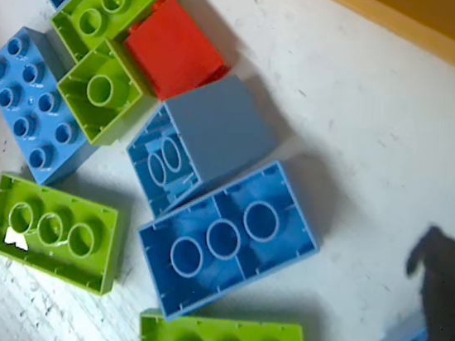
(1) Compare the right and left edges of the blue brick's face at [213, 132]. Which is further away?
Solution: the right edge
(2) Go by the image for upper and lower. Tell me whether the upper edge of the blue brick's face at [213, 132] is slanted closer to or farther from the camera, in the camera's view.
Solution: farther from the camera
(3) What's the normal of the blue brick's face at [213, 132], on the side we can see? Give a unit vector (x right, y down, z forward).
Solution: x=0.48, y=-0.34, z=-0.81
